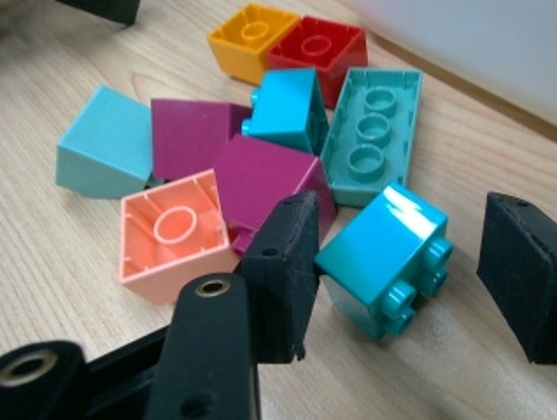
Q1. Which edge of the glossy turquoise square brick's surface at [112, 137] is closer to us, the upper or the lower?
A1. Lower

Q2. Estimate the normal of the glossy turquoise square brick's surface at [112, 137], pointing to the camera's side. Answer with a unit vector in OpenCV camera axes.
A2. (0.40, -0.33, -0.85)

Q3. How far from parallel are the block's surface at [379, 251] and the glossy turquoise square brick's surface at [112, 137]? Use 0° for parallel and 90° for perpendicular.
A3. 43°

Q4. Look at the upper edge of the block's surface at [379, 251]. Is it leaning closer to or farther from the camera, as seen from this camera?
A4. Farther

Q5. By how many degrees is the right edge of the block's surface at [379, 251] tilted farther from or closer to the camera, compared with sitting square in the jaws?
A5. 6° closer

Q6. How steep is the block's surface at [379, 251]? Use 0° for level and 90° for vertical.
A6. 1°

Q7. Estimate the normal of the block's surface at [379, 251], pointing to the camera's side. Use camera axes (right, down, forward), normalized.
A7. (-0.29, -0.55, -0.78)

